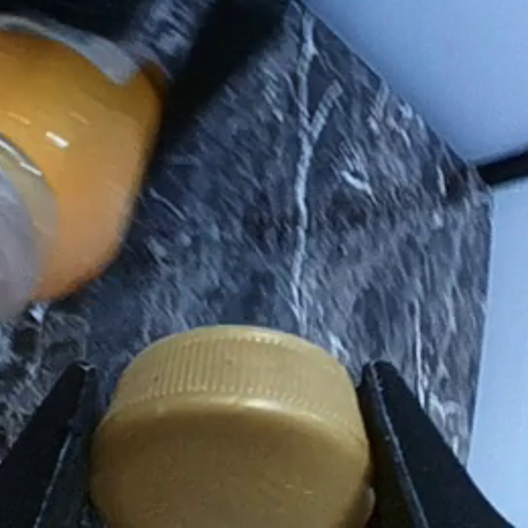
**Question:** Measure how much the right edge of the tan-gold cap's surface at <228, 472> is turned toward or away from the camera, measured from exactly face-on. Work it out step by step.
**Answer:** Normal (right, down, forward): x=0.00, y=0.46, z=-0.89
Result: 4 degrees toward.

